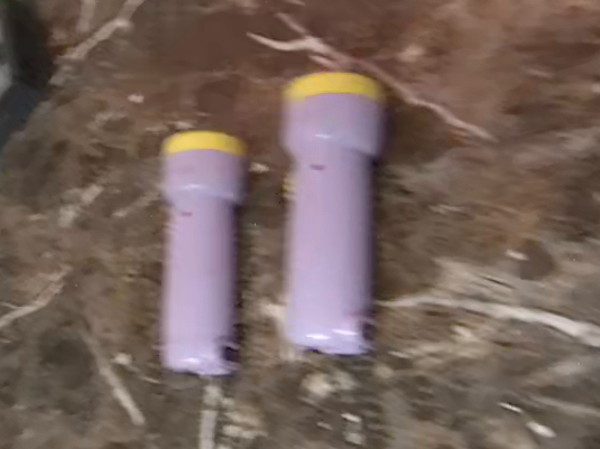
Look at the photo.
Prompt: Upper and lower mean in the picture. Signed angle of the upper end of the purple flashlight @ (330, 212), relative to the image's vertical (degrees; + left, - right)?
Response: 0

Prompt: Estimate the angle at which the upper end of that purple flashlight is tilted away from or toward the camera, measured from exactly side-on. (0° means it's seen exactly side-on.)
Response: away by 12 deg

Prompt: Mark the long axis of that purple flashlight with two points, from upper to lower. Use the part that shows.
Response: (329, 72) and (330, 354)

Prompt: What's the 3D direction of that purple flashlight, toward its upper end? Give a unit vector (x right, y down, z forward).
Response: (0.01, -0.98, 0.19)

